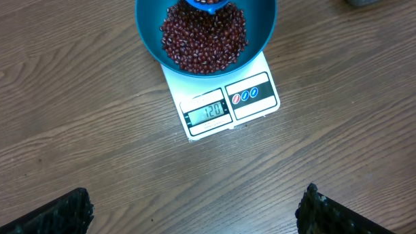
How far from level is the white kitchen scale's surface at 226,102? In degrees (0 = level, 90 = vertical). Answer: 6°
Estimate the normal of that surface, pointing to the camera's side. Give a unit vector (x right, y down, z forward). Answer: (0.04, 0.03, -1.00)
